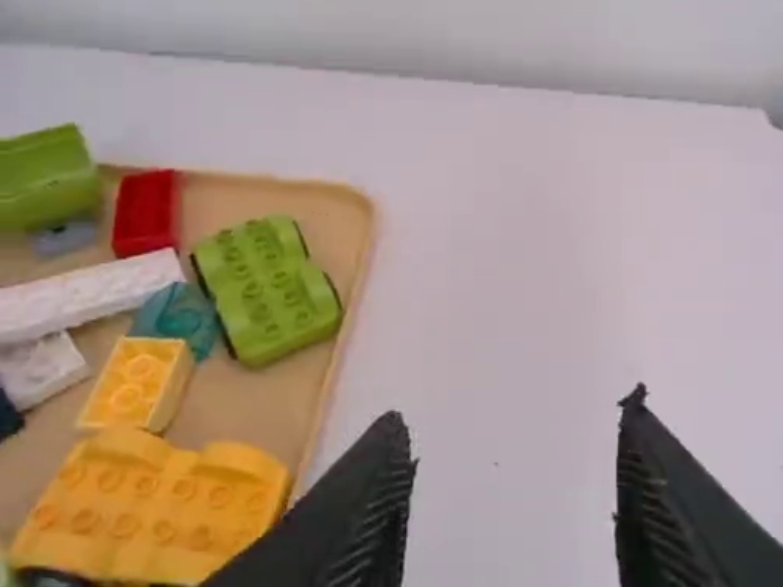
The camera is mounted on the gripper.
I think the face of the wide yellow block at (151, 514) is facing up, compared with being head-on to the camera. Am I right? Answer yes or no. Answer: yes
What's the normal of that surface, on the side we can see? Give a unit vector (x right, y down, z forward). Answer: (-0.03, -0.65, -0.76)
